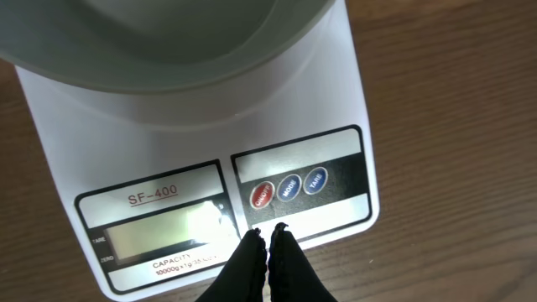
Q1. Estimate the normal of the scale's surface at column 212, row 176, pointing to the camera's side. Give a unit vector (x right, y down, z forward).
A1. (0.16, 0.18, -0.97)

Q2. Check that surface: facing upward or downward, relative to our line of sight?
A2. down

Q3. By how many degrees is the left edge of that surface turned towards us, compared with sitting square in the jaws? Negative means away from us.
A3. 9

